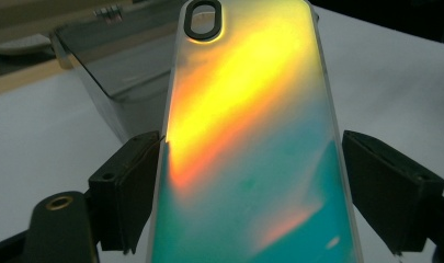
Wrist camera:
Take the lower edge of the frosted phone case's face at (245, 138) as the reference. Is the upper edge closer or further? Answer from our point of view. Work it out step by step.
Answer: Normal (right, down, forward): x=-0.07, y=-0.41, z=-0.91
Result: further
